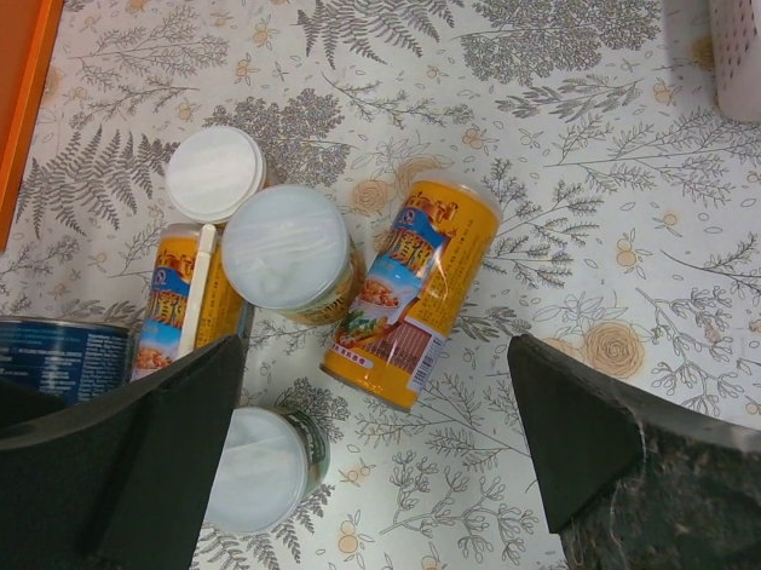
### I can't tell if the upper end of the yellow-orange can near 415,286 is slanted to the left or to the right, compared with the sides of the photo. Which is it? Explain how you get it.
Ends: upper 465,178; lower 366,393
Result: right

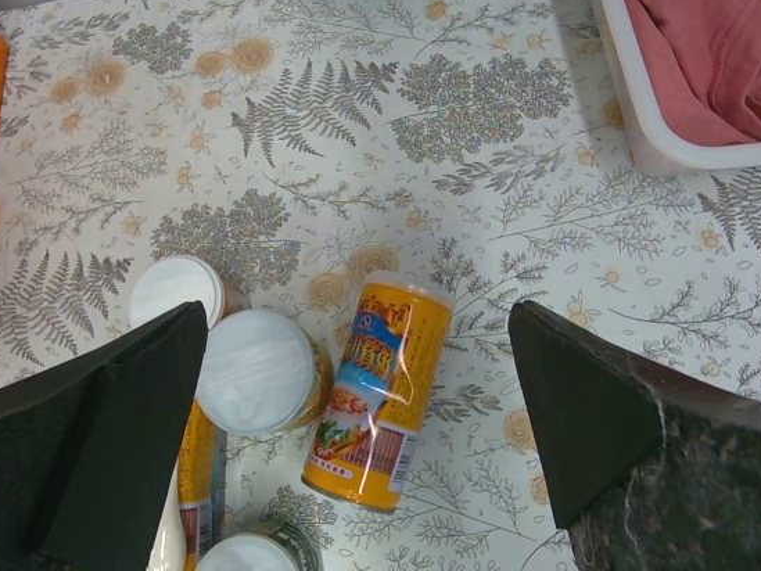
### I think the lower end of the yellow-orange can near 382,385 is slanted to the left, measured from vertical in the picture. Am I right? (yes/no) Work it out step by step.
Ends: lower 349,503; upper 412,277
Result: yes

